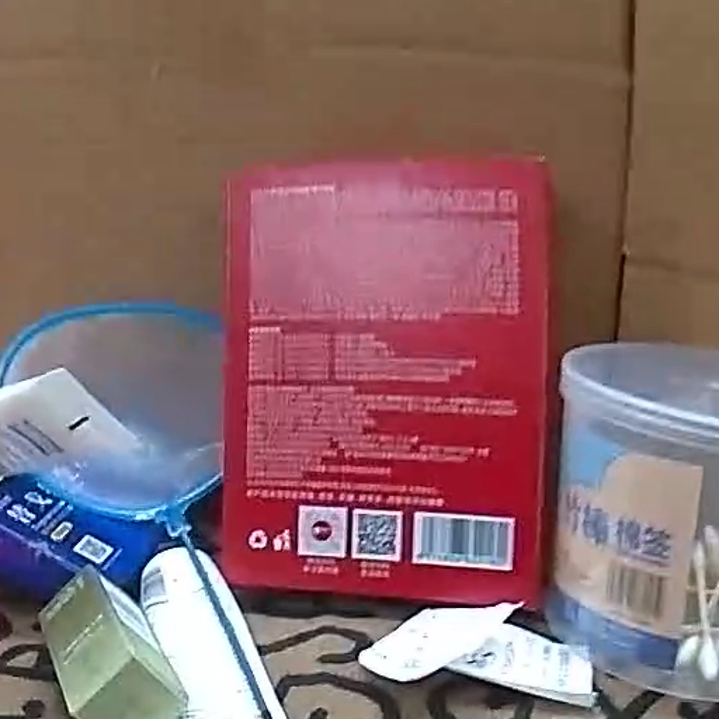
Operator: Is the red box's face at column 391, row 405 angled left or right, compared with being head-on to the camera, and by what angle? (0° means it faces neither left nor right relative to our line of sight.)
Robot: 13 deg left
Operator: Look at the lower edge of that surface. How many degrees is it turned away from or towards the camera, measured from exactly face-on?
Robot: 3 deg towards the camera
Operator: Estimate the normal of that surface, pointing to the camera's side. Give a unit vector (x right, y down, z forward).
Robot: (-0.25, -0.10, -0.96)
